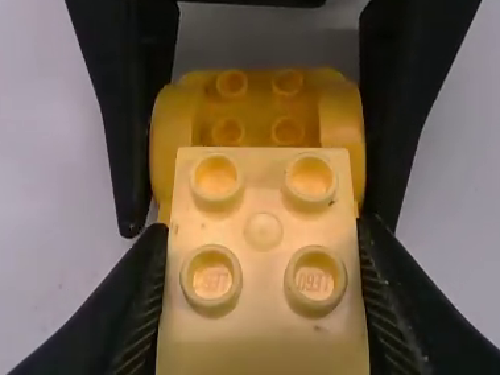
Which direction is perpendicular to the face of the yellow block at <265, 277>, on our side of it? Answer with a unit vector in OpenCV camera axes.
x=-0.02, y=-0.35, z=-0.94
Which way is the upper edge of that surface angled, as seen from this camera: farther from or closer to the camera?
farther
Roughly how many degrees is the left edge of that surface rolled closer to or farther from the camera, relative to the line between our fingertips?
0 degrees
